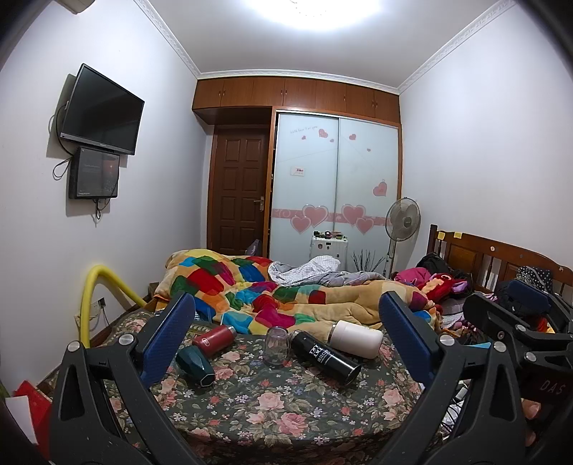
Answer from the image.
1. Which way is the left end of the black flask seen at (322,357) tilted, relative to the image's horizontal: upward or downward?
Up.
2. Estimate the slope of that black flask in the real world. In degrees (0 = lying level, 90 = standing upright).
1 degree.
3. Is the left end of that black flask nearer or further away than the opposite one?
Further away.
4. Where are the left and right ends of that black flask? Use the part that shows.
(290,334) and (356,378)
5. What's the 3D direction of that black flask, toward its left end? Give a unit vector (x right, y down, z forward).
(-0.63, -0.18, 0.75)
